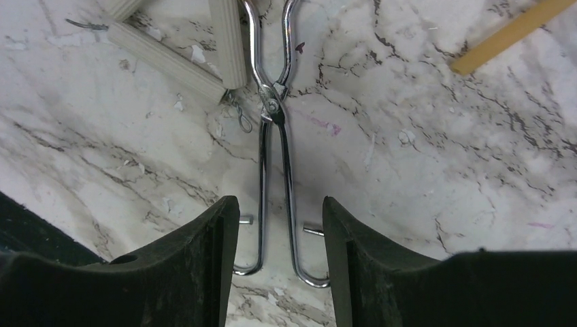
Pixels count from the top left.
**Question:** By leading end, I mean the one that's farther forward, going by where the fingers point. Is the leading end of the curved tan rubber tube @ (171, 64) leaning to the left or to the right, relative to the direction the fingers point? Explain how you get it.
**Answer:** Ends: left (109, 27); right (223, 96)
Axis, right to left (right, down, forward): [-0.86, -0.51, -0.06]
Fingers: [0.00, -0.76, 0.65]
Result: to the left

